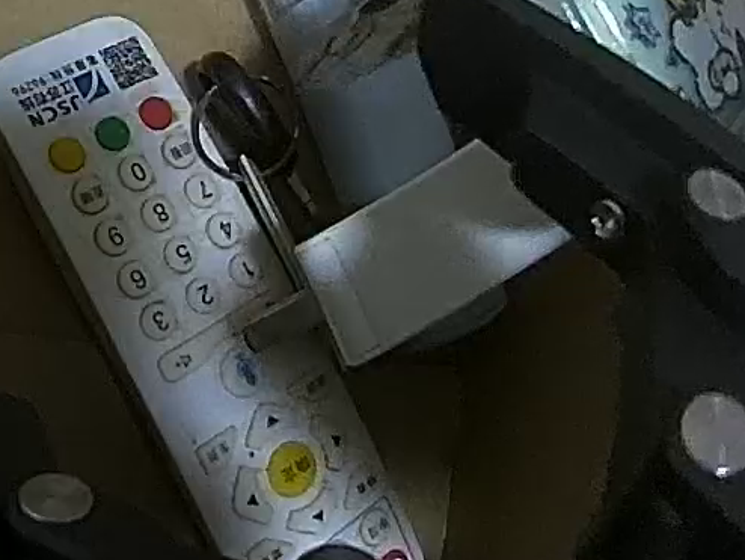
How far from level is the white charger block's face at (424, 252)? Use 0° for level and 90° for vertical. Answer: 36°
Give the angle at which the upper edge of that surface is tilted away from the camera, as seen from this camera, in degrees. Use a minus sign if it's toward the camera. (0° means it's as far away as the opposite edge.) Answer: -6
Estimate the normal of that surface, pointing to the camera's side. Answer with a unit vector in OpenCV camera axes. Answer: x=-0.02, y=0.12, z=-0.99
